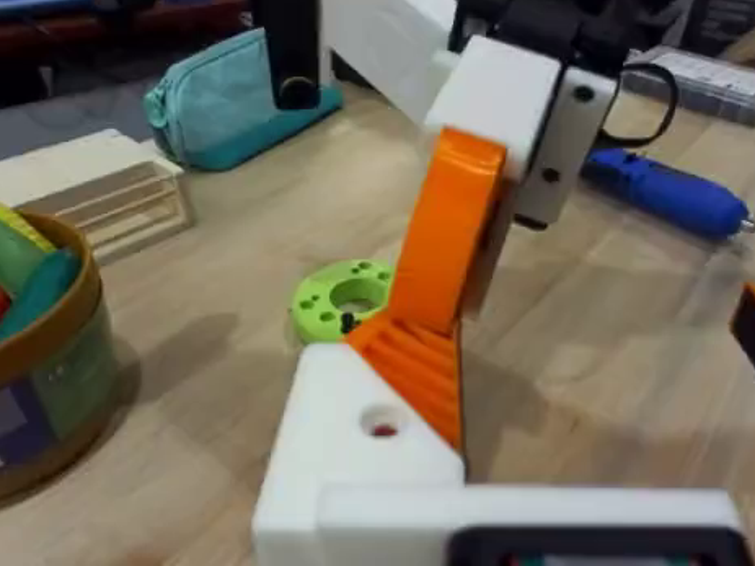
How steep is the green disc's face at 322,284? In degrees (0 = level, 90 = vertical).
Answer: 0°
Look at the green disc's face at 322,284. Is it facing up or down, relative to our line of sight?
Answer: up
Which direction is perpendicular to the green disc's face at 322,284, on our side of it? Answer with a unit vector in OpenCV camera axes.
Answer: (-0.03, -0.78, -0.63)
